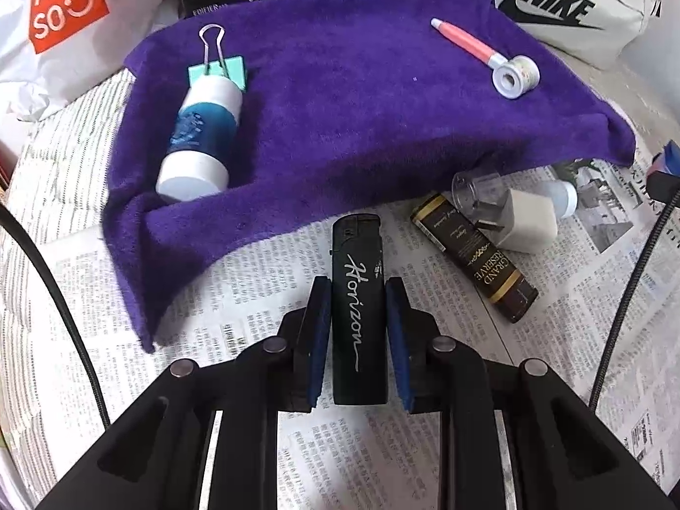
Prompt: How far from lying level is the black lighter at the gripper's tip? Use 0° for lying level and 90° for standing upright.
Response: 2°

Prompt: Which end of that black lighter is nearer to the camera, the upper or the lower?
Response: Lower

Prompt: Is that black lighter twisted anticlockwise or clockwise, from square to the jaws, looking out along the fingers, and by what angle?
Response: 1° anticlockwise

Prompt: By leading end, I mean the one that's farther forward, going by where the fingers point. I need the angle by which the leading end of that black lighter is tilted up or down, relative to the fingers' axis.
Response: 47° up

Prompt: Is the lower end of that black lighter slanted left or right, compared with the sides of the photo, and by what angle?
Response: 1° right

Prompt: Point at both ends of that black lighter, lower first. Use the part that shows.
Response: (360, 405) and (356, 213)

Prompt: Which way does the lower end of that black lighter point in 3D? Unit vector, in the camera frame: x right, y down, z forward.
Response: [-0.01, 0.94, -0.33]

